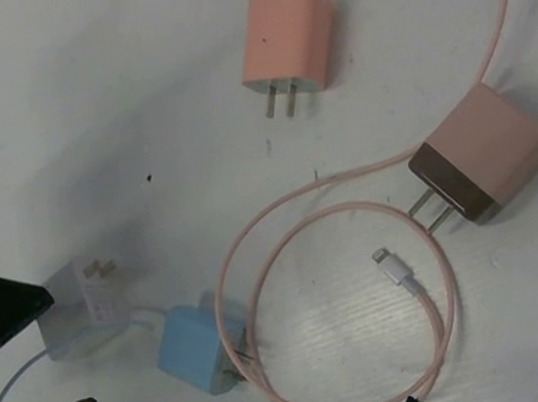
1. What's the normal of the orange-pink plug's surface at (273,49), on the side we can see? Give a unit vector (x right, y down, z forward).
x=-0.53, y=-0.12, z=-0.84
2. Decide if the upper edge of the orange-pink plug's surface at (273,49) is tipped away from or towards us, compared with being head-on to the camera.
away
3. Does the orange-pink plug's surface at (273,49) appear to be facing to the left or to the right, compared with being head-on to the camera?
left
